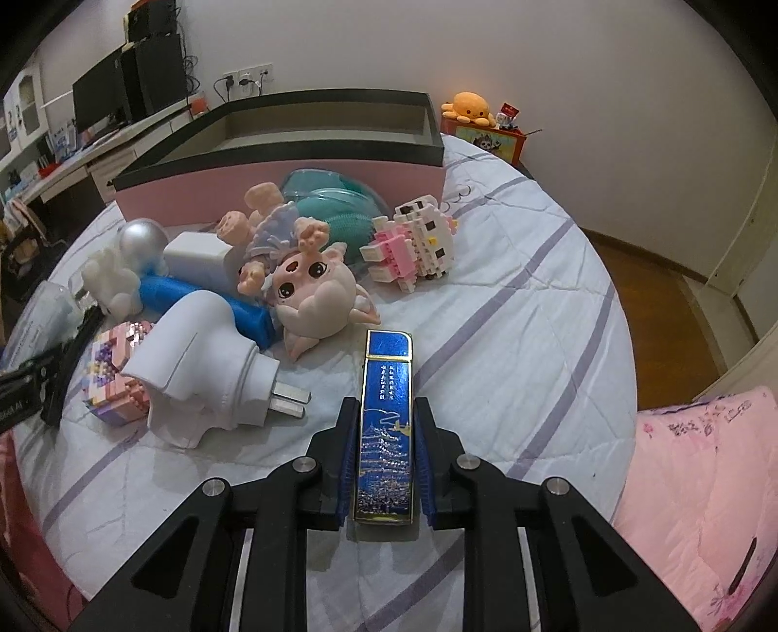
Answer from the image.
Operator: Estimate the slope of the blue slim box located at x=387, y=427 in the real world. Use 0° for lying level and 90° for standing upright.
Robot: 0 deg.
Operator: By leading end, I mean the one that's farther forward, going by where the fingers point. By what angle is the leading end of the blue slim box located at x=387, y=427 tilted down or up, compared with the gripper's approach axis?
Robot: Up by 41 deg.
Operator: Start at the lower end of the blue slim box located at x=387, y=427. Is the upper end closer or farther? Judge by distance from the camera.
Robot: Farther.
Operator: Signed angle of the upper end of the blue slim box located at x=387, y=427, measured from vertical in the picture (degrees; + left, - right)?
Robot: 0
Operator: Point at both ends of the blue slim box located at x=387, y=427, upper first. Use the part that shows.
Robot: x=386, y=330 and x=387, y=523
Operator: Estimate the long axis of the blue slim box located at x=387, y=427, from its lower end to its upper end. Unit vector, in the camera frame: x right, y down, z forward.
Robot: x=-0.01, y=-0.80, z=0.60
